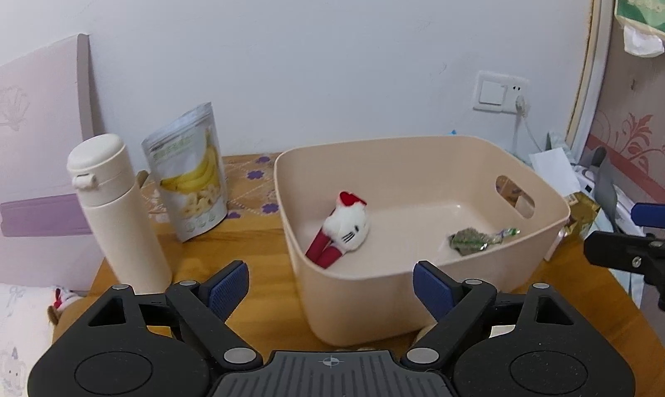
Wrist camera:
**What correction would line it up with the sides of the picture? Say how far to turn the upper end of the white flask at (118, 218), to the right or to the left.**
turn it right by 22°

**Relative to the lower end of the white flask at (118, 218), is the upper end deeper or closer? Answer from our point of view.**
closer

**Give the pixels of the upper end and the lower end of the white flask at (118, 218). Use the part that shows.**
(91, 138) and (155, 295)

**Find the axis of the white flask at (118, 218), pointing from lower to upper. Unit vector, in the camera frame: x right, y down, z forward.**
x=0.04, y=-0.82, z=-0.57

